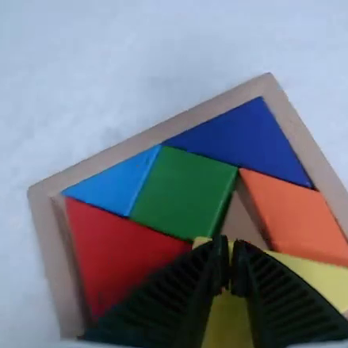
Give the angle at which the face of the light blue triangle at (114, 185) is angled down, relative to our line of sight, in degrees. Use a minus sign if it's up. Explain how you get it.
Normal (right, down, forward): [-0.31, -0.38, -0.87]
Result: -23
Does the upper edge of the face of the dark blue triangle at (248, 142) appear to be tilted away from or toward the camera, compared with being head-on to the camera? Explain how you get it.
Normal (right, down, forward): [-0.30, -0.40, -0.87]
Result: away from the camera
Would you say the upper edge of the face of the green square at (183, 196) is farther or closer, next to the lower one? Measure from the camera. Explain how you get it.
Normal (right, down, forward): [-0.34, -0.38, -0.86]
Result: farther
